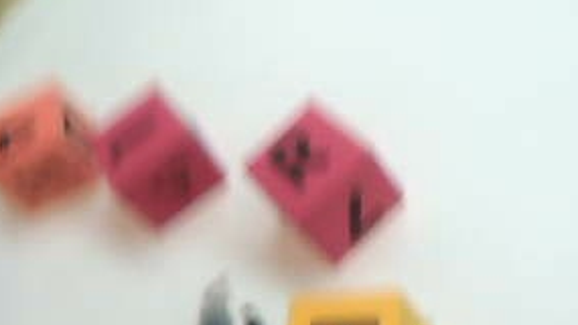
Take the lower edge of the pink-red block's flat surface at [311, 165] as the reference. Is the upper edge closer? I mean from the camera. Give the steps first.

Normal (right, down, forward): x=-0.41, y=-0.53, z=-0.74
Result: No.

